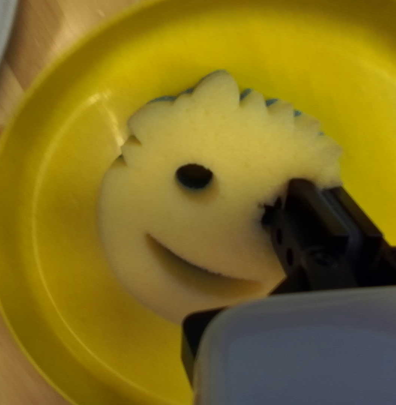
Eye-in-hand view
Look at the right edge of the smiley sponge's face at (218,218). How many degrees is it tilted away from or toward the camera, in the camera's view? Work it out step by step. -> Normal (right, down, forward): (-0.11, 0.36, -0.93)
Result: Toward by 4 deg.
